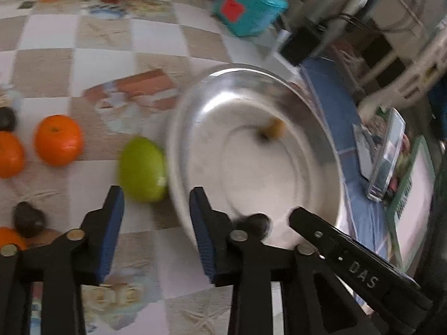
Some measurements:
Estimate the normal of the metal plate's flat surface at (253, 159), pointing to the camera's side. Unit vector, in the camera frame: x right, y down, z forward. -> [0.51, -0.26, -0.82]
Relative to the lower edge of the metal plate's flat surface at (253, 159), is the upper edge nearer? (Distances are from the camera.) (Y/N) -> N
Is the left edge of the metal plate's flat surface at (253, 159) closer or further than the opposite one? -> Closer.
